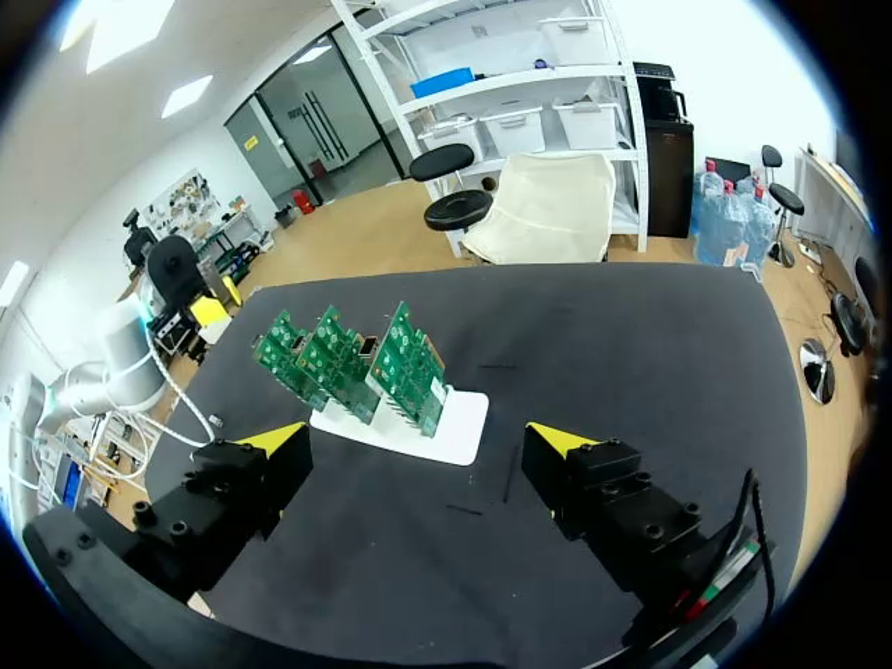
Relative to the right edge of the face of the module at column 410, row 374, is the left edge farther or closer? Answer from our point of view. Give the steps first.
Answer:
Normal (right, down, forward): [0.92, 0.01, -0.40]
Result: Closer.
